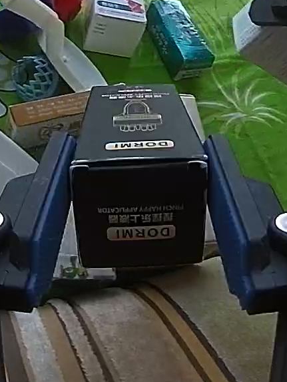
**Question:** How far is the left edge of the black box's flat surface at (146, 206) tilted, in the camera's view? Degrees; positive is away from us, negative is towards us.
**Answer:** -4

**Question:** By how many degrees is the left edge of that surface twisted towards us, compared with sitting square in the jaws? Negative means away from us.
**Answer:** 1

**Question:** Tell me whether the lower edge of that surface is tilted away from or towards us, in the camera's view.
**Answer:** away

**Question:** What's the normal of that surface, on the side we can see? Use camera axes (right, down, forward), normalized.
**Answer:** x=0.05, y=0.51, z=-0.86

